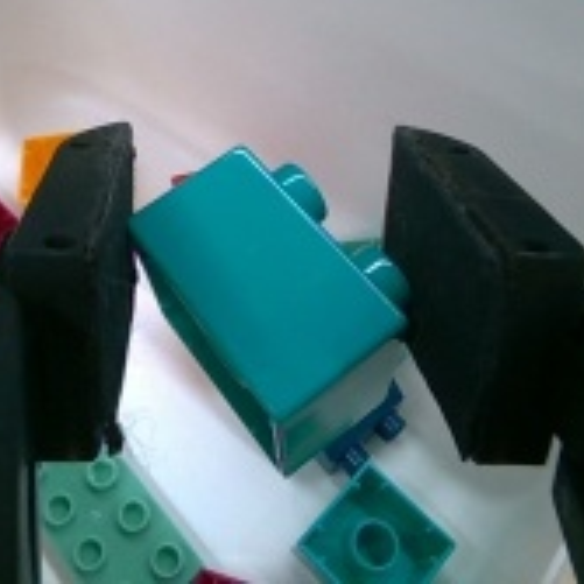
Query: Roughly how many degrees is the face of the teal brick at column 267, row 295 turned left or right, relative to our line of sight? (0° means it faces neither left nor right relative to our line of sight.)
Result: Left by 2°
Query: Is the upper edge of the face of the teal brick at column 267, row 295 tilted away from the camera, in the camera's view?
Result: Yes
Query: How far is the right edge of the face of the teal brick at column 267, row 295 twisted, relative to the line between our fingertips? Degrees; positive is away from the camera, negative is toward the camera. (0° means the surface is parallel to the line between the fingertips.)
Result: -7
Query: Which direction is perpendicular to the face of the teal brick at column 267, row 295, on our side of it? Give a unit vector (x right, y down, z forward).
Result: x=0.00, y=-0.36, z=-0.93
